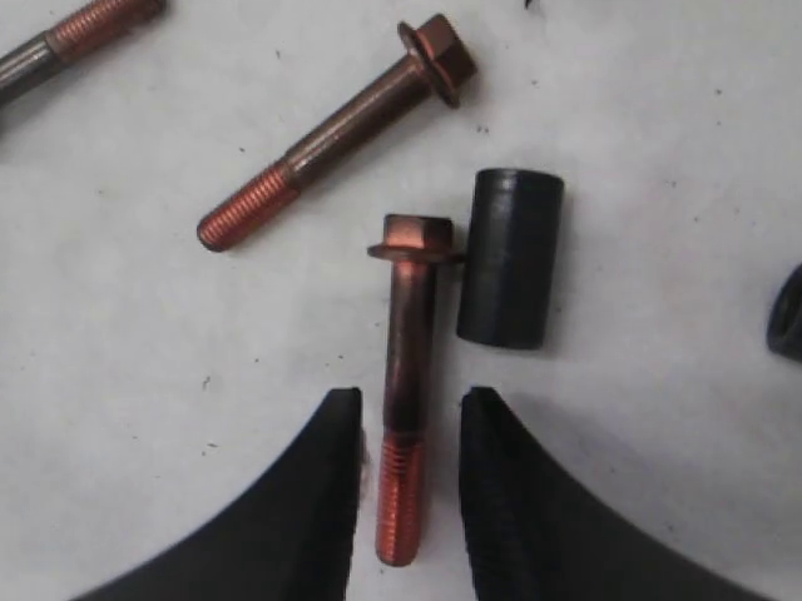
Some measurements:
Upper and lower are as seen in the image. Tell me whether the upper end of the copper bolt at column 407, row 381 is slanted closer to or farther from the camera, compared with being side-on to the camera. closer
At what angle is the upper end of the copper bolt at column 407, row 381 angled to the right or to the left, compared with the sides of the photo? right by 4°
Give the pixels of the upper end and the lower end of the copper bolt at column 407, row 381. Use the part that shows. column 418, row 216 and column 395, row 566
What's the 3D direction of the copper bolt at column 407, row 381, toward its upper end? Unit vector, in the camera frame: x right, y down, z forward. (0.06, -0.99, -0.15)
